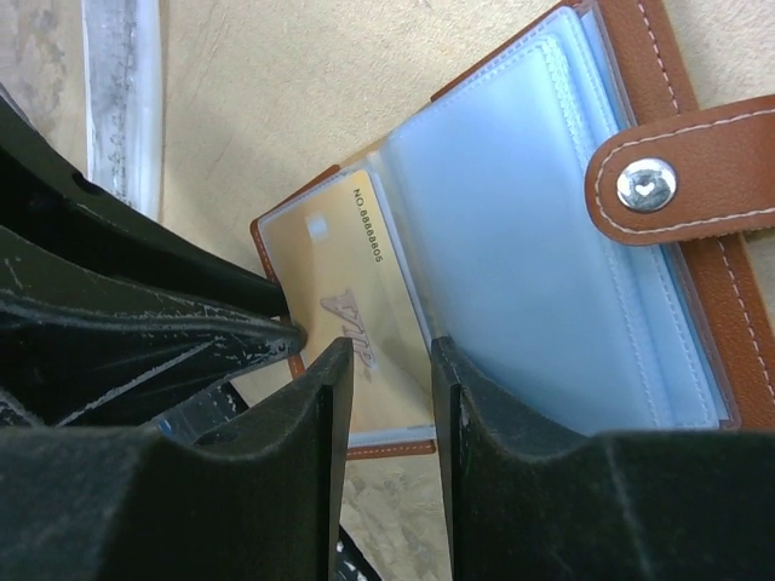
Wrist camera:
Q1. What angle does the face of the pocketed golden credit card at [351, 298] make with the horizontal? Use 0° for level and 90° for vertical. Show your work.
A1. Normal (right, down, forward): x=-0.63, y=0.18, z=-0.76
Up: x=-0.61, y=0.15, z=-0.78
Result: 2°.

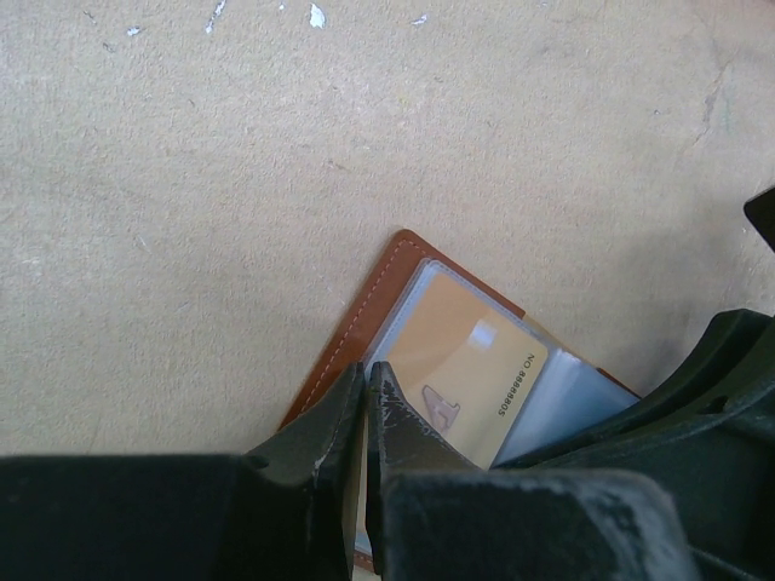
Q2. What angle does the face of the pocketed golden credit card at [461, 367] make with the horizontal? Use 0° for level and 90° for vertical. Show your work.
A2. Normal (right, down, forward): x=0.30, y=0.04, z=-0.95
Up: x=0.37, y=0.03, z=-0.93
Result: 5°.

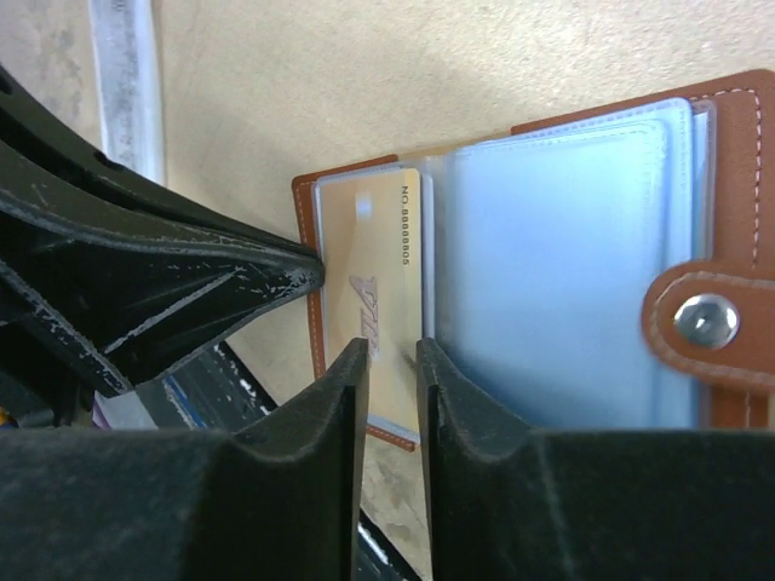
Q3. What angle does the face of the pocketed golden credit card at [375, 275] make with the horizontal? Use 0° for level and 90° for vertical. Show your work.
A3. Normal (right, down, forward): x=-0.73, y=0.15, z=-0.67
Up: x=-0.65, y=0.18, z=-0.73
Result: 6°.

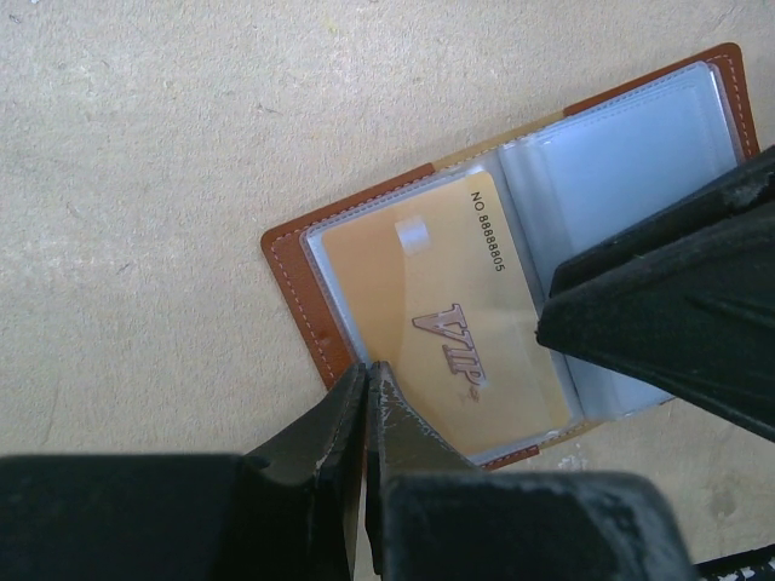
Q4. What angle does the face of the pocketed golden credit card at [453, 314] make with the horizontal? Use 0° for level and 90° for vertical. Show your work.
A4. Normal (right, down, forward): x=0.06, y=0.18, z=-0.98
Up: x=0.21, y=0.06, z=-0.97
Result: 11°.

